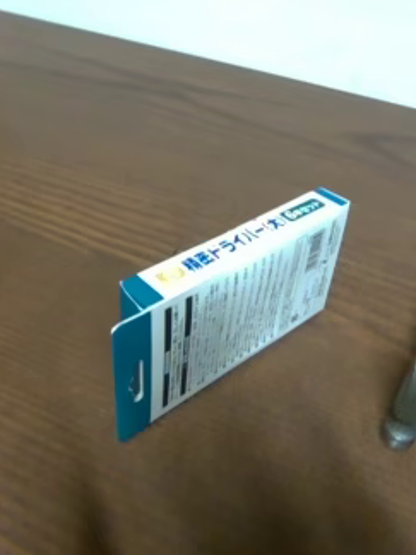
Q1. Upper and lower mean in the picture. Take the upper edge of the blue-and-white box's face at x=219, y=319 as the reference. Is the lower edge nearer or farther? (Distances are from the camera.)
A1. farther

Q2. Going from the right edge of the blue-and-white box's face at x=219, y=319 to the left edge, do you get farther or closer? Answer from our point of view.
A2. closer

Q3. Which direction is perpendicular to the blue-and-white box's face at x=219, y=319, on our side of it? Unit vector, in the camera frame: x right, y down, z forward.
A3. x=0.66, y=0.52, z=-0.55

